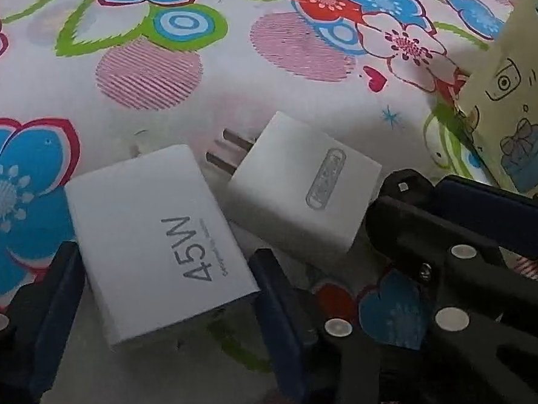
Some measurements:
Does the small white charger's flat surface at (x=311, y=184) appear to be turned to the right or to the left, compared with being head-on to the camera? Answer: right
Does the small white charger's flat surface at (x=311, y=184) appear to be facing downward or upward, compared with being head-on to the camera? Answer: up
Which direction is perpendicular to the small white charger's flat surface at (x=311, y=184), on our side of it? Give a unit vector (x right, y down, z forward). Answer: x=0.17, y=-0.46, z=-0.87
